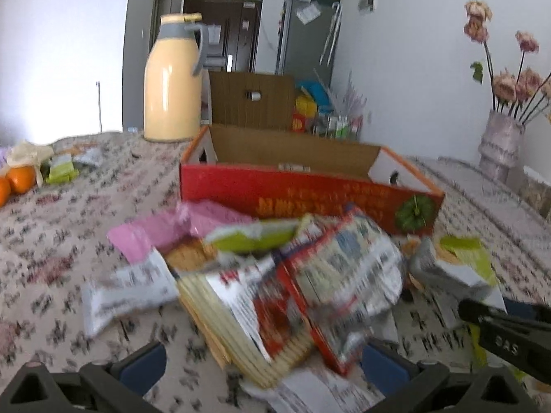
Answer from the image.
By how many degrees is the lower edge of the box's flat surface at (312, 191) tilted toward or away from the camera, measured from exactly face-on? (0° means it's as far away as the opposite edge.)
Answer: 25° away from the camera
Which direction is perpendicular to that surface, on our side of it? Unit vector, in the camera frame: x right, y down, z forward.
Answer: [0.07, 0.46, -0.88]
